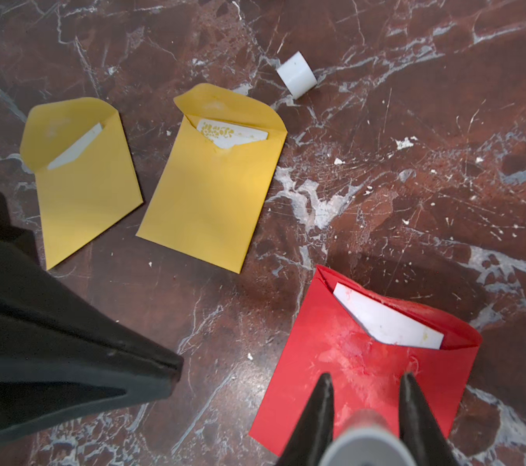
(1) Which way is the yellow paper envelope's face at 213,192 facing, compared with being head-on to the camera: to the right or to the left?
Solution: left
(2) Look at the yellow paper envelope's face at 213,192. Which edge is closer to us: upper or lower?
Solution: lower
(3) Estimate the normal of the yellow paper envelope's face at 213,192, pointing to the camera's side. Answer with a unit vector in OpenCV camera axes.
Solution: (-0.55, -0.19, -0.81)
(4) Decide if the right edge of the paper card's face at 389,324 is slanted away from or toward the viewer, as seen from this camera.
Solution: toward
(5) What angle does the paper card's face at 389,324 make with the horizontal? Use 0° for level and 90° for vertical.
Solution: 4 deg
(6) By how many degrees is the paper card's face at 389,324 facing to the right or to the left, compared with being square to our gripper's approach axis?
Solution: left by 16 deg
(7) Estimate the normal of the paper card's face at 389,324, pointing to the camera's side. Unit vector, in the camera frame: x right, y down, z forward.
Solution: (-0.56, -0.16, -0.81)
